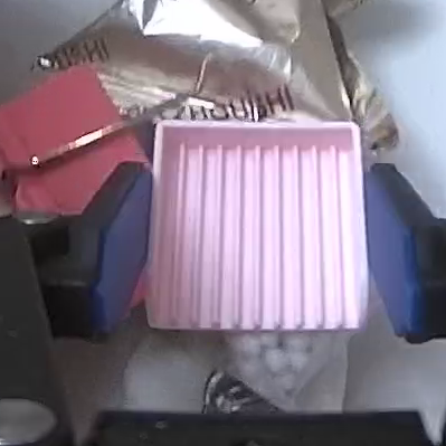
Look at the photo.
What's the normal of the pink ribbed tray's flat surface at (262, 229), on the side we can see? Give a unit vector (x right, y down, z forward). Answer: (-0.07, -0.32, -0.94)
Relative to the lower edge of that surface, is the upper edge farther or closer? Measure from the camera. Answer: Farther
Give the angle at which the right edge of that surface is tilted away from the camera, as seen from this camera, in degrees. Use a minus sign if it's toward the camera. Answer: -2
